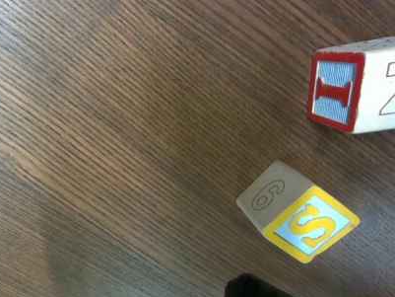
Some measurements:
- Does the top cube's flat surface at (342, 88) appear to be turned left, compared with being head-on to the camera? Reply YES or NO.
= YES
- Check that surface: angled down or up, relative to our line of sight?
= Down.
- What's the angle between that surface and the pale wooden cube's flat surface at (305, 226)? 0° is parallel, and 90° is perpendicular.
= 85 degrees.
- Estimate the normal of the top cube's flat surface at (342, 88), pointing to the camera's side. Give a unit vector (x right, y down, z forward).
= (-0.96, 0.14, -0.24)
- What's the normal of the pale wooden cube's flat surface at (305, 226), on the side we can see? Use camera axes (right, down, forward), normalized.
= (0.20, 0.33, -0.92)
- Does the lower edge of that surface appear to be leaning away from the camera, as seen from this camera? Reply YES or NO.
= YES
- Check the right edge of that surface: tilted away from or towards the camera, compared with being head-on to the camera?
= Away.
